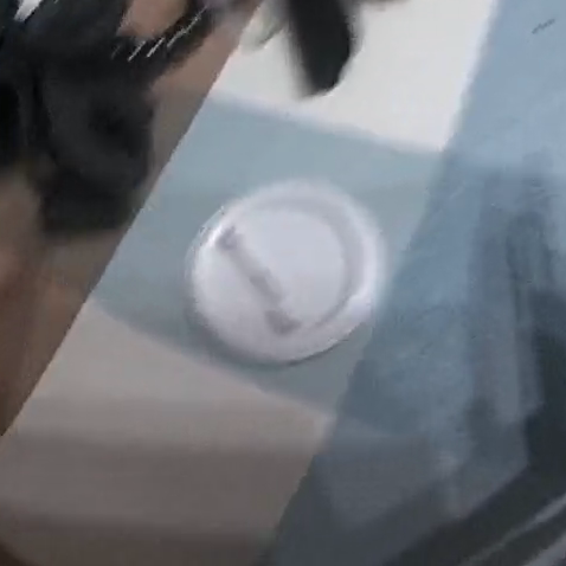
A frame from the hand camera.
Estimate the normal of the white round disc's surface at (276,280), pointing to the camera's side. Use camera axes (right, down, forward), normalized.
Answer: [-0.24, -0.32, -0.92]
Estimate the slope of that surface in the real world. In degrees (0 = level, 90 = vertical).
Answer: 3°
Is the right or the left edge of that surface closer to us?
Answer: right
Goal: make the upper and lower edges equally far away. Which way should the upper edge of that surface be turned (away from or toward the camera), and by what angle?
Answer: turn it toward the camera by 20°
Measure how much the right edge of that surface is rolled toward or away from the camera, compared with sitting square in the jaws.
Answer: toward by 13°
